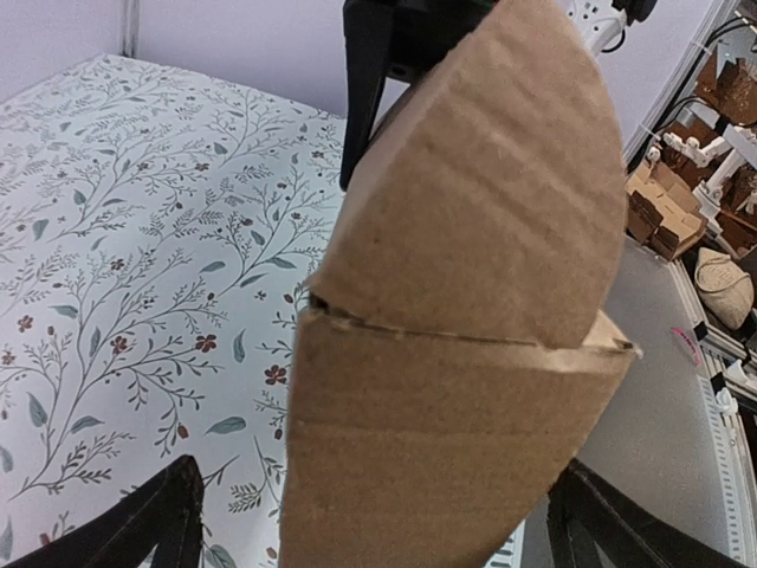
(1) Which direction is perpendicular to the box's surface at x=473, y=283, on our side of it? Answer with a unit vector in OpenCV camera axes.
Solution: (0.07, 0.31, -0.95)
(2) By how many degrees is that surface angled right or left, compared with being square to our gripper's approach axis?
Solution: right by 4°
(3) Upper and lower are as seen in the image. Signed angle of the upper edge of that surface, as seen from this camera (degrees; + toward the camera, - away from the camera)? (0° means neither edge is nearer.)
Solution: 19
